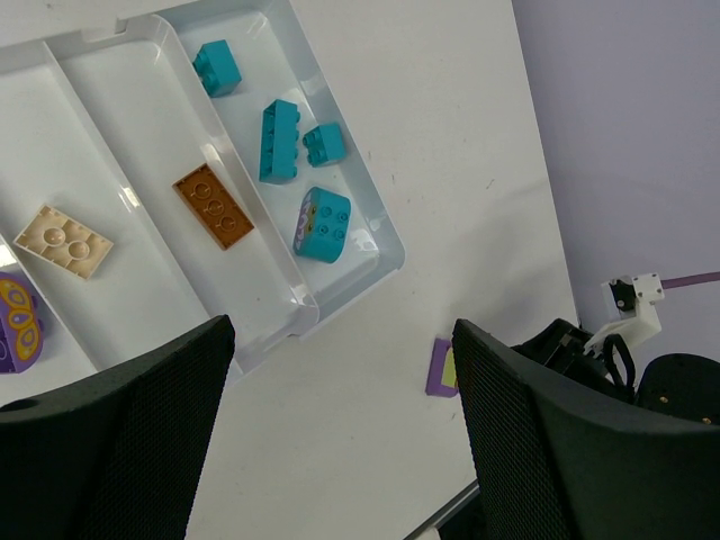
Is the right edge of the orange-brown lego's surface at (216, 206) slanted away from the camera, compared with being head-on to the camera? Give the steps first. Normal (right, down, forward): [0.54, 0.04, -0.84]
Result: Yes
